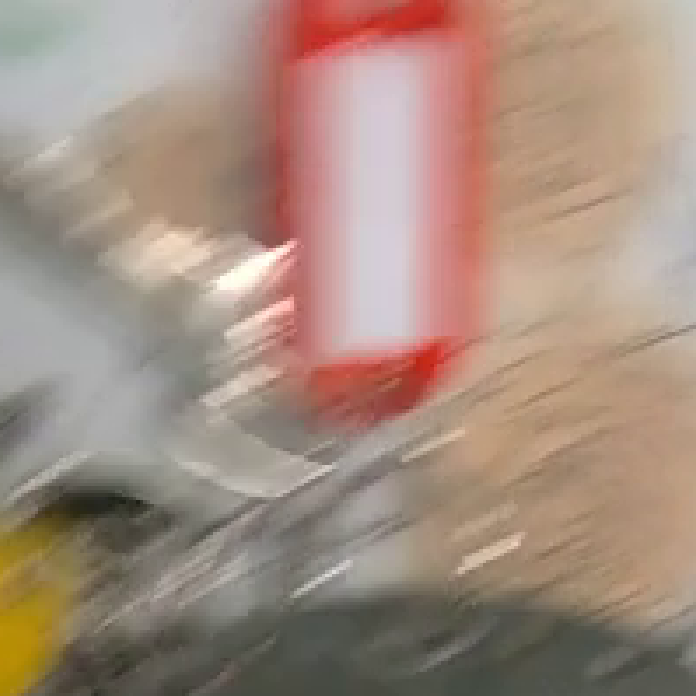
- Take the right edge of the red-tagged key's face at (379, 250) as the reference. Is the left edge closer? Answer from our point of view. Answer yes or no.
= Yes.
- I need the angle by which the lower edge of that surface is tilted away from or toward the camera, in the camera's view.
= 3 degrees toward the camera.
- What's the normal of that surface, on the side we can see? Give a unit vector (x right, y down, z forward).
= x=0.32, y=0.00, z=-0.95
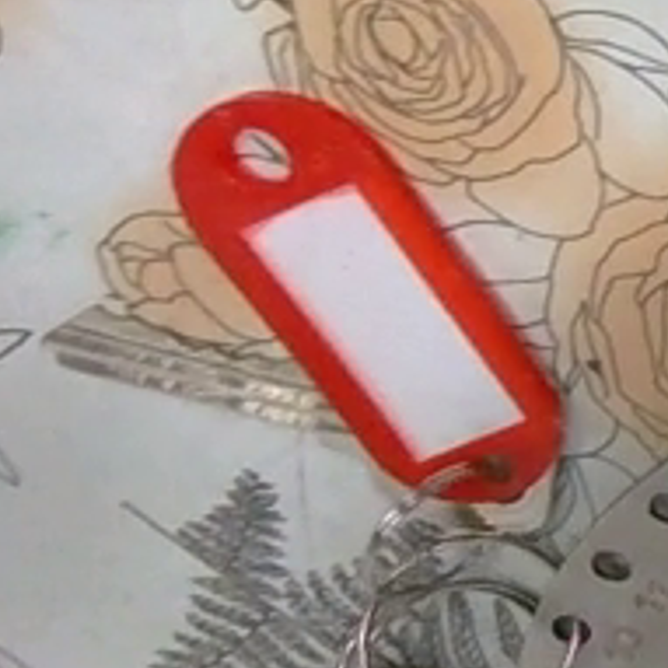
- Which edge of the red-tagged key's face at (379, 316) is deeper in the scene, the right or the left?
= The left edge.
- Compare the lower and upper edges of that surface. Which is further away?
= The lower edge.
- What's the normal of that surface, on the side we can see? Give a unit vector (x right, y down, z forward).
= x=-0.41, y=0.52, z=-0.76
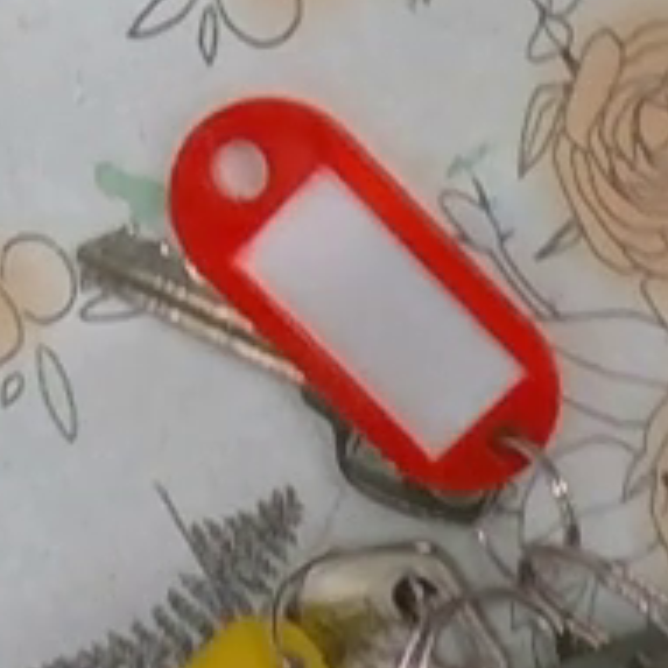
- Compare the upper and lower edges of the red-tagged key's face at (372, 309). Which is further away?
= The lower edge.
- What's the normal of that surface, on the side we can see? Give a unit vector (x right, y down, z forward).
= x=-0.27, y=0.22, z=-0.94
